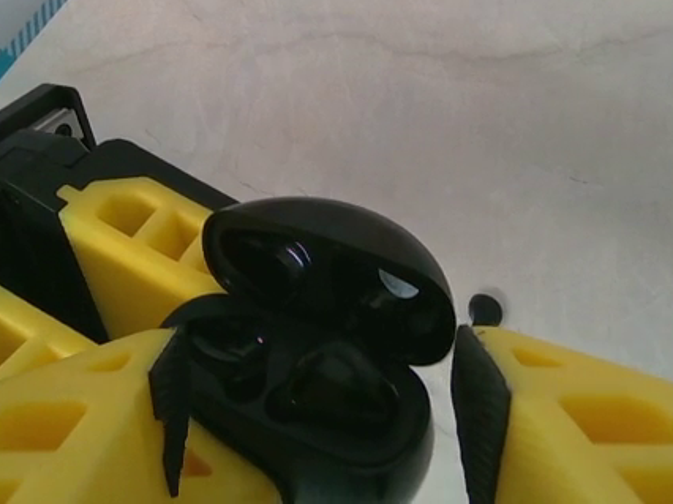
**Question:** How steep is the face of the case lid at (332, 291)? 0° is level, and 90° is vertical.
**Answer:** 42°

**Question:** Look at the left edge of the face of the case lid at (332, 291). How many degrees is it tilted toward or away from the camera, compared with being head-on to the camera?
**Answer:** 27° away

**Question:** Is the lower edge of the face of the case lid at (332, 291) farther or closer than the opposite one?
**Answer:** farther

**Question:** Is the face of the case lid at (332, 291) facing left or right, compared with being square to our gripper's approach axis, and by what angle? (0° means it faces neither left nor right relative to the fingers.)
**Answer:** 26° left

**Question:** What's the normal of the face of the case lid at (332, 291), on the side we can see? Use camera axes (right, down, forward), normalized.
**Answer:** [-0.40, 0.42, -0.82]

